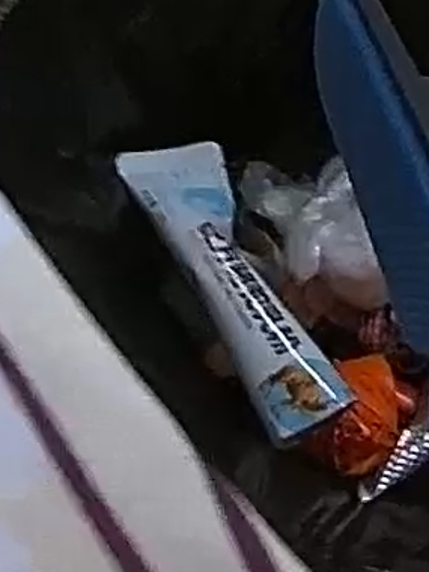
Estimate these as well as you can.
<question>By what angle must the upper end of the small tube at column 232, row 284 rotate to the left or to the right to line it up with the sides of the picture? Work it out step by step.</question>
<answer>Ends: upper column 153, row 136; lower column 312, row 429
Result: turn it 28 degrees right</answer>
